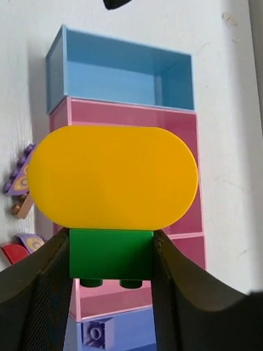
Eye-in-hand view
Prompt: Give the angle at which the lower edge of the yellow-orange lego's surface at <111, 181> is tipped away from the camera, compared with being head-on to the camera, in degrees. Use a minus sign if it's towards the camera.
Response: 2

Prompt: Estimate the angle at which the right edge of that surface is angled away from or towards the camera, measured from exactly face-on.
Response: Towards by 3°

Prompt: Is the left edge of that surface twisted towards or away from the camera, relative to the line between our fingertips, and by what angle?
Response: 0°

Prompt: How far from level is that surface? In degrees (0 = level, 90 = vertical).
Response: 29°

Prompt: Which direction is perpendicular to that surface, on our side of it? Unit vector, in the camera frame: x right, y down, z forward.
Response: x=0.01, y=0.02, z=-1.00

